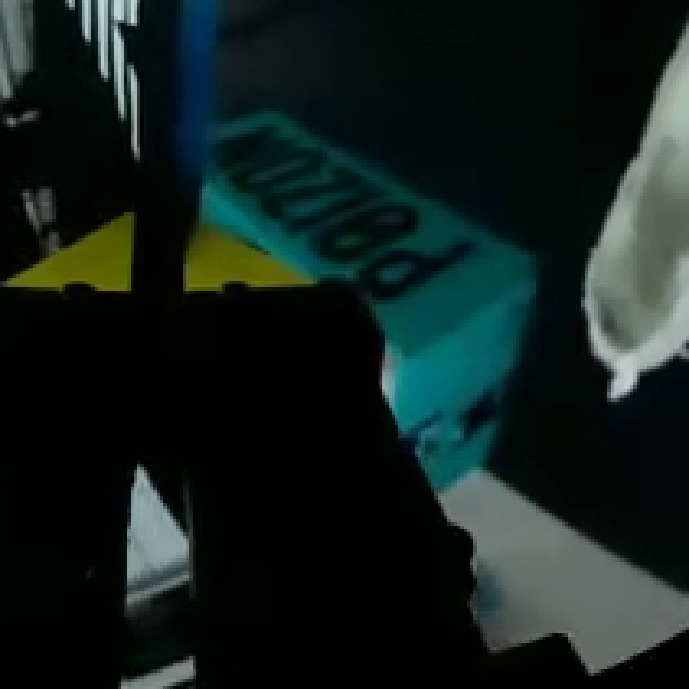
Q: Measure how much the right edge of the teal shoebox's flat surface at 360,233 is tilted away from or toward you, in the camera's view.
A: 2 degrees away from me.
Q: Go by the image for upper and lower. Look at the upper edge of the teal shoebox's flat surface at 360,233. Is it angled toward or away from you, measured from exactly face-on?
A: Away from me.
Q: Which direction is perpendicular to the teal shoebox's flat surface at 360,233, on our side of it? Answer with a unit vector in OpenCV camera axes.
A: [0.03, -0.69, -0.72]
